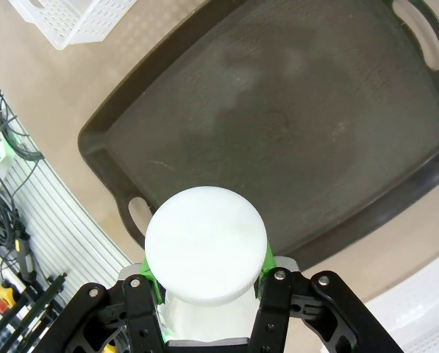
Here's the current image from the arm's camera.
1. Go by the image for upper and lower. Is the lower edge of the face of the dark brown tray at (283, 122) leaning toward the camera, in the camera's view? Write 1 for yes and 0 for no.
0
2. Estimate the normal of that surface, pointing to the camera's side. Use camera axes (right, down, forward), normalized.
[-0.18, 0.36, -0.92]
